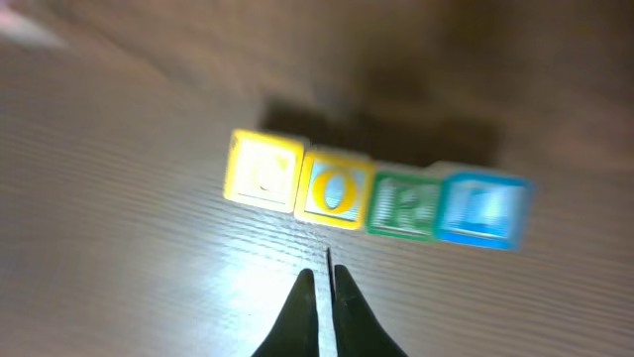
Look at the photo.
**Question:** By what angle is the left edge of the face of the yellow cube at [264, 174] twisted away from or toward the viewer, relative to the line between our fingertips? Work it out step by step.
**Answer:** Normal (right, down, forward): (-0.09, 0.16, -0.98)
Line between the fingertips: (1.00, 0.01, 0.00)
Result: 5 degrees away from the viewer

